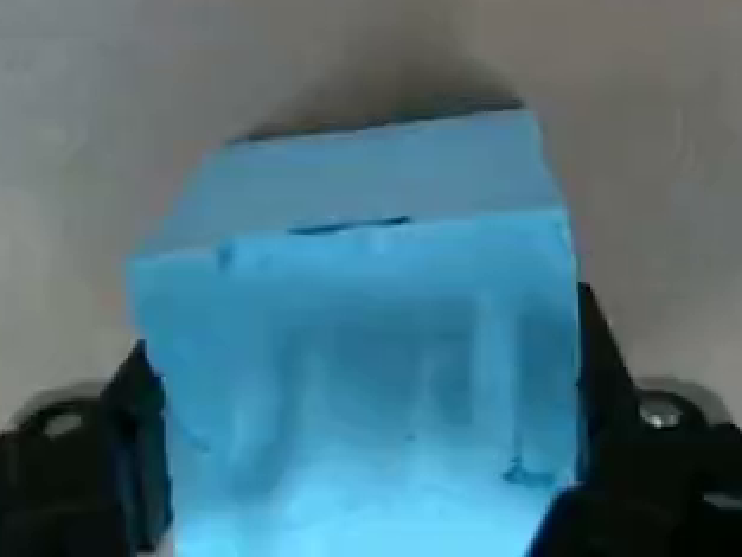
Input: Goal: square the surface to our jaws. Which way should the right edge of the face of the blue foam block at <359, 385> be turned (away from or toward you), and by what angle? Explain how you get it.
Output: Normal (right, down, forward): x=-0.07, y=0.36, z=-0.93
Line between the fingertips: x=1.00, y=0.00, z=-0.08
Result: 0 deg.
